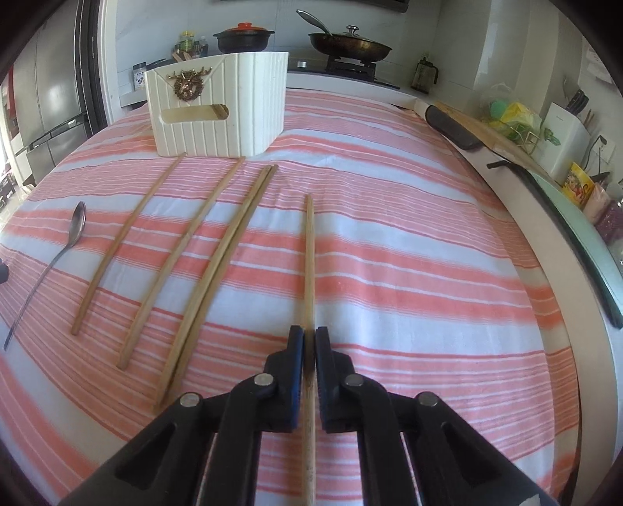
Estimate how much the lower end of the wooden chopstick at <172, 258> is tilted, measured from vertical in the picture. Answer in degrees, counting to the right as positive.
-30
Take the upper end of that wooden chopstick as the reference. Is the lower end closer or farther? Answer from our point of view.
closer
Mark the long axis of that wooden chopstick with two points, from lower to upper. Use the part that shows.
<120, 368> and <244, 157>
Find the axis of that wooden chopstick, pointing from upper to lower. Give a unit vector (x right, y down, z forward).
(-0.15, 0.73, -0.66)
